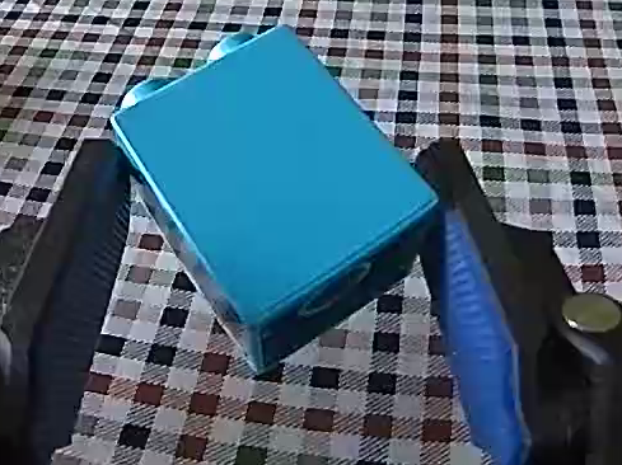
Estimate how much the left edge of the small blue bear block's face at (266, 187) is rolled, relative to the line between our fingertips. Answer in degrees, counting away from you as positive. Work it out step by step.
Normal (right, down, forward): (0.04, -0.36, -0.93)
Line between the fingertips: (1.00, -0.01, 0.06)
Result: 1

